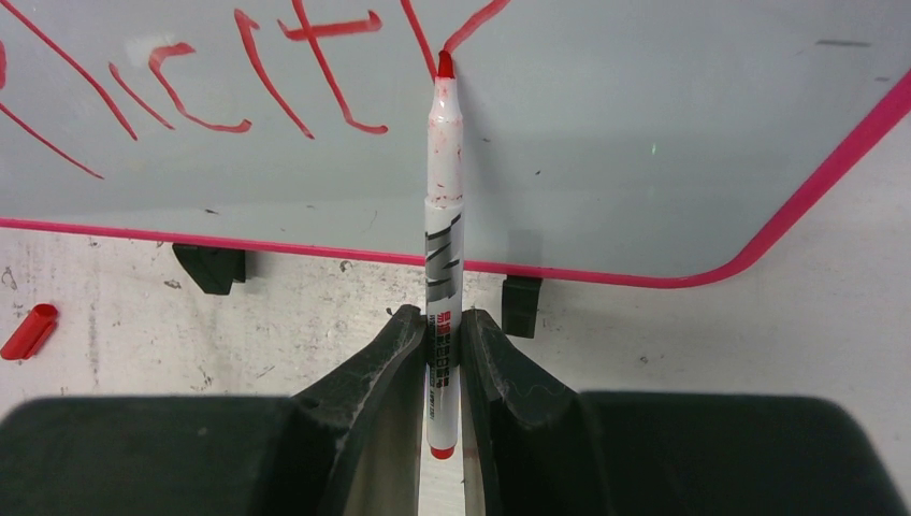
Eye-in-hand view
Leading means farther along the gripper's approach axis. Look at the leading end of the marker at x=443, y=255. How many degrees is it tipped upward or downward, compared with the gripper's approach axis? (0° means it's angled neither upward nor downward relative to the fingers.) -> Upward by 63 degrees
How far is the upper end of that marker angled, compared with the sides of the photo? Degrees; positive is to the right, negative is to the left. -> 0
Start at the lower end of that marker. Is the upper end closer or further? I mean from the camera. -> Closer
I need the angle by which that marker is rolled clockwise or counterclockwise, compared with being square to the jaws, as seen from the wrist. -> Clockwise by 1 degree
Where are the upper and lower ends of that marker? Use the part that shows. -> x=445, y=51 and x=442, y=458
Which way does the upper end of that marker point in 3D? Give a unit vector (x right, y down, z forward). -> x=0.02, y=-0.92, z=-0.39
